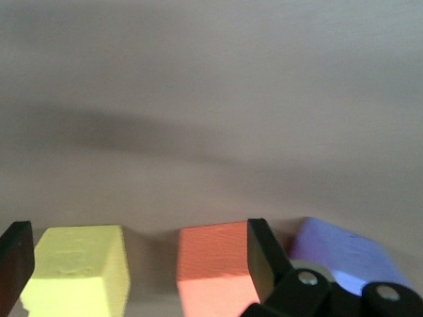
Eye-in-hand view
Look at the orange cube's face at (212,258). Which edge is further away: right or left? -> The left edge.
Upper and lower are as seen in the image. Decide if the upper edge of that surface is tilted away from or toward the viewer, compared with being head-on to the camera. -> Away from the viewer.
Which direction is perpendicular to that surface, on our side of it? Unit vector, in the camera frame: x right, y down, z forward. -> [-0.14, -0.89, -0.43]
